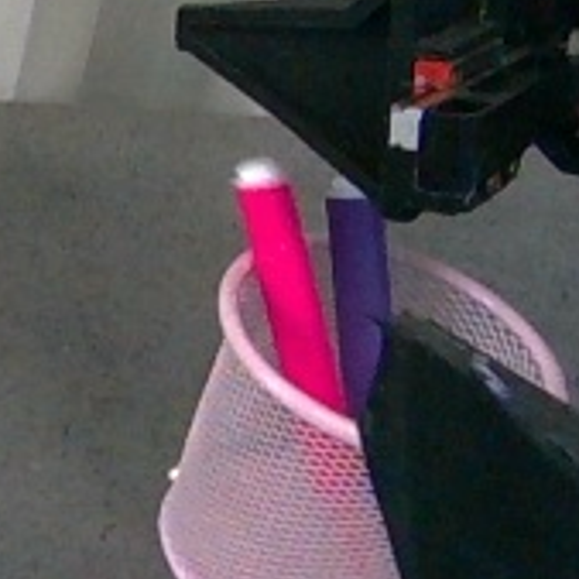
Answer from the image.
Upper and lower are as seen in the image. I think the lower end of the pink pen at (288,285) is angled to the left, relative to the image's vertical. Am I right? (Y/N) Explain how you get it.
Ends: lower (322,416); upper (254,160)
Result: N
